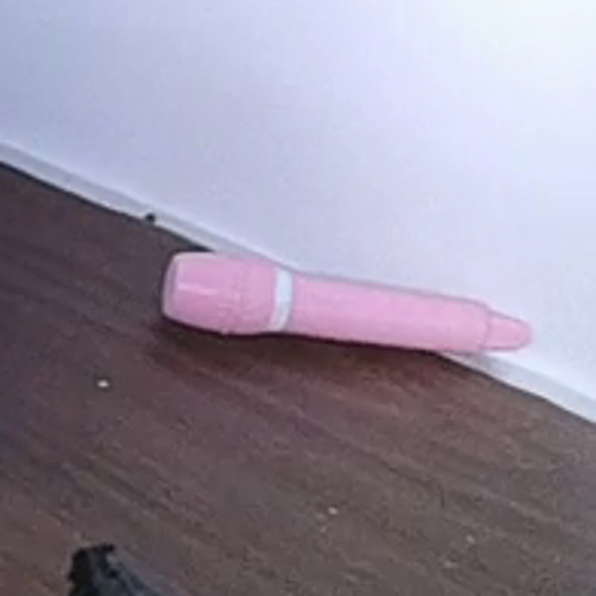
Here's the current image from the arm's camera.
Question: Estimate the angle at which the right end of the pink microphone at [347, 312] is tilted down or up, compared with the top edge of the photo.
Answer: Down by 7 degrees

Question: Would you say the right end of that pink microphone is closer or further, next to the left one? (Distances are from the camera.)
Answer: Further

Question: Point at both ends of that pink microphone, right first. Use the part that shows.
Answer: [531, 333] and [165, 289]

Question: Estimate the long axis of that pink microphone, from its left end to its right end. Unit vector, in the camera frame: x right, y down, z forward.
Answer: x=0.93, y=0.13, z=0.35

